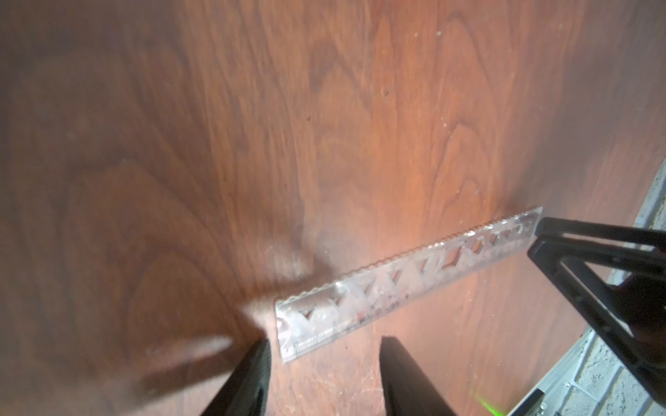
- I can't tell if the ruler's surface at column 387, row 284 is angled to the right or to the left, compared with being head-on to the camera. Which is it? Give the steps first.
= Normal (right, down, forward): x=0.47, y=0.30, z=-0.83
Result: Right.
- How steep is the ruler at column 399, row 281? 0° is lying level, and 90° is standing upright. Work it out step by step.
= Ends: left column 276, row 336; right column 547, row 216
Axis, right to left (right, down, forward): x=-0.88, y=0.19, z=-0.43
Up: x=0.48, y=0.30, z=-0.83
Result: 0 degrees.
